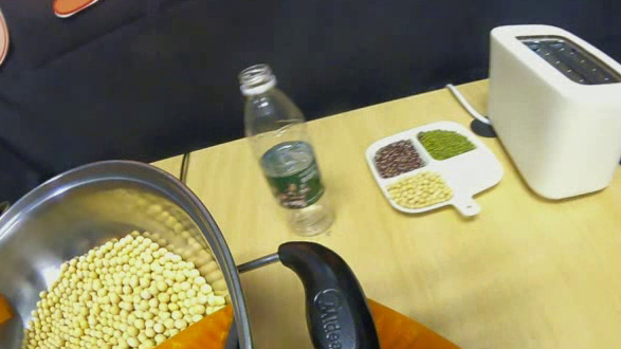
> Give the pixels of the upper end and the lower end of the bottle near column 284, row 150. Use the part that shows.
column 252, row 65 and column 315, row 234
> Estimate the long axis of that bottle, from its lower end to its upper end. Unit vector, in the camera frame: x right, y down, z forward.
x=-0.24, y=-0.81, z=-0.54
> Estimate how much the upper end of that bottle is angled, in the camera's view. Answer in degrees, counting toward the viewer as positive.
30
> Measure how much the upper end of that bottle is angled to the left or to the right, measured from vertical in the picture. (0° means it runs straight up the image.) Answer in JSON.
{"direction": "left", "degrees": 20}
